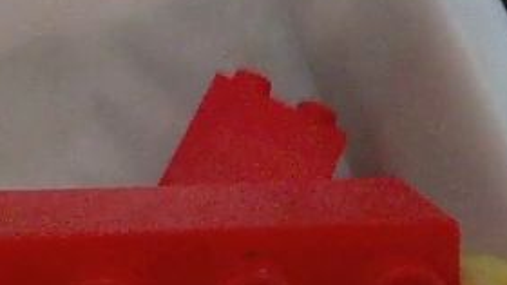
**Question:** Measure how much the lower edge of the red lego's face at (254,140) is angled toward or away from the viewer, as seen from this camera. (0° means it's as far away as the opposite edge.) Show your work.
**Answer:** Normal (right, down, forward): x=0.11, y=-0.26, z=-0.96
Result: 15 degrees toward

